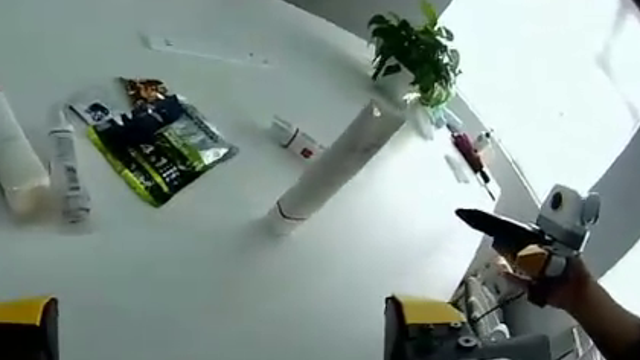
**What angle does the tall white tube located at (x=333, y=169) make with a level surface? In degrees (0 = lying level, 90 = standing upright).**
89°

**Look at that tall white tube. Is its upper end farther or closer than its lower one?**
closer

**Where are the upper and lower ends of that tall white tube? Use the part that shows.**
(x=391, y=107) and (x=272, y=228)

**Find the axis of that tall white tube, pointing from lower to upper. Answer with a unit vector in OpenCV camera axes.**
(0.61, -0.61, -0.51)

